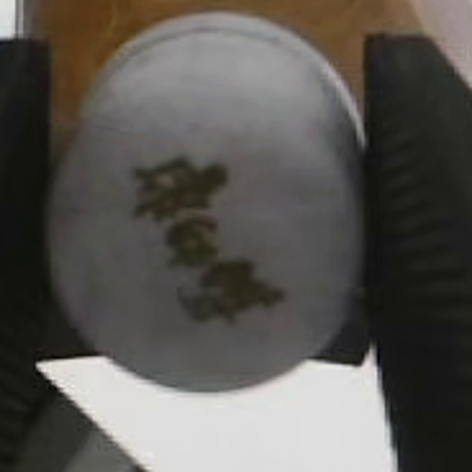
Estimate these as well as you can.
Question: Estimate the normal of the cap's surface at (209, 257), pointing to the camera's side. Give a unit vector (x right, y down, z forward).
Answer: (0.07, 0.41, -0.91)

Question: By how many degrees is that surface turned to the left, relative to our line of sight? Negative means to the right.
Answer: -3

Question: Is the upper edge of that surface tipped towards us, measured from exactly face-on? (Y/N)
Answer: Y

